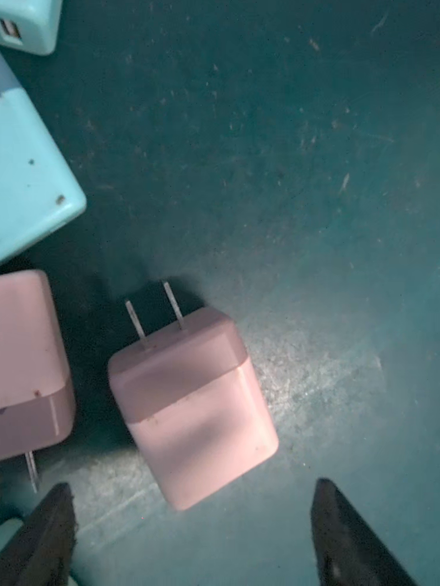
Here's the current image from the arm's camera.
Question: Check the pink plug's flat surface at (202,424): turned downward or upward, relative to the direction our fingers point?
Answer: Up

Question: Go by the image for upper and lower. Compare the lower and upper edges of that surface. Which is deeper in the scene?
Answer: Lower

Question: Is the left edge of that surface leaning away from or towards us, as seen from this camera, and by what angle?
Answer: Towards by 18 deg

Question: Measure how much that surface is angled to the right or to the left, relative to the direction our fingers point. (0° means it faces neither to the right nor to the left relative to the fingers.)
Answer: Right by 15 deg

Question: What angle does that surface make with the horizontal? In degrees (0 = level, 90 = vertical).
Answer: 3 deg

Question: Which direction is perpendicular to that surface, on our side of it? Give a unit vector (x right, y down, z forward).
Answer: [0.31, 0.20, -0.93]

